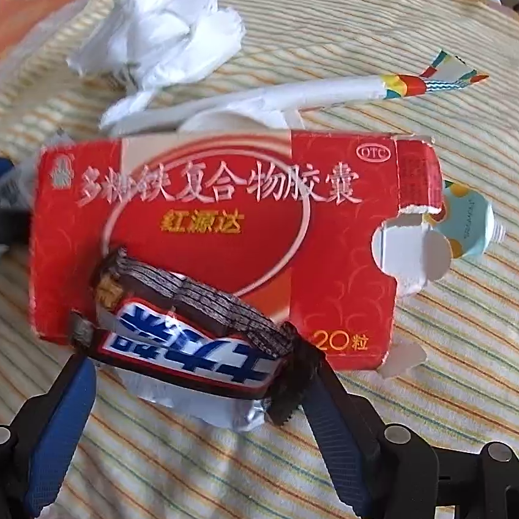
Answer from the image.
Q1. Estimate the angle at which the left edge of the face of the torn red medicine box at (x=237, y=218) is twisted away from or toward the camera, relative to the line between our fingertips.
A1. 15 degrees away

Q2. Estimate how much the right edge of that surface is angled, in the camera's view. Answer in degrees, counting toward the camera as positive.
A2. 8

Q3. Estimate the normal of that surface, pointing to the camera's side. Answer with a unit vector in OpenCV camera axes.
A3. (-0.09, -0.01, -1.00)

